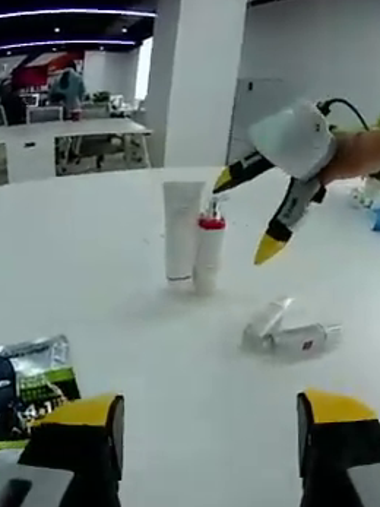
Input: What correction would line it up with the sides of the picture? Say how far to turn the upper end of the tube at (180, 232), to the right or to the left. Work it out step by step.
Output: Ends: upper (181, 181); lower (179, 282)
Result: turn it 2 deg to the left
